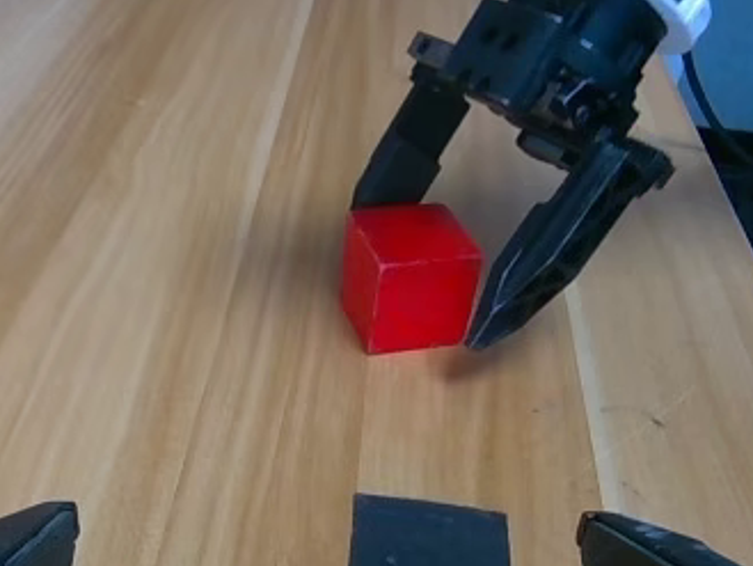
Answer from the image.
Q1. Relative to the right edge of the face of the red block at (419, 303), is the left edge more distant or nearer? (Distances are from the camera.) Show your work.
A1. Normal (right, down, forward): [0.32, 0.51, -0.80]
Result: nearer

